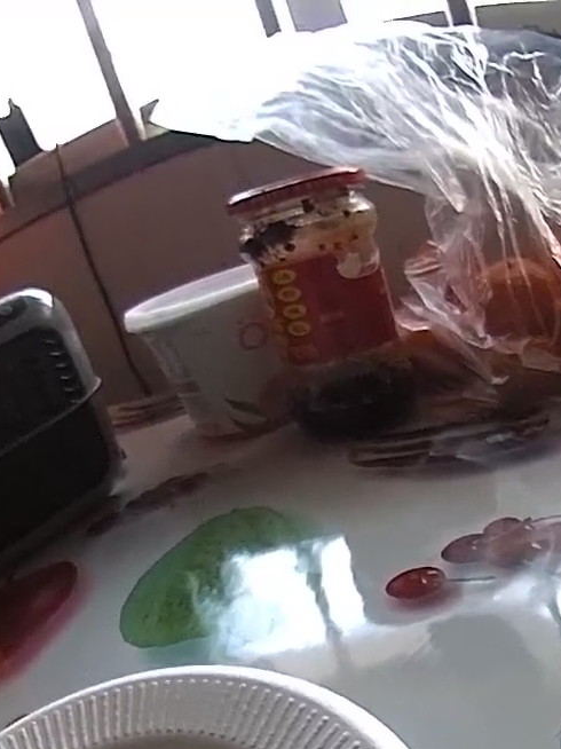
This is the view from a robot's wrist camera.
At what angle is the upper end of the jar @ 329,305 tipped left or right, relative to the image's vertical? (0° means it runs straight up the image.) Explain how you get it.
Ends: upper 294,177; lower 362,436
Result: left by 15°

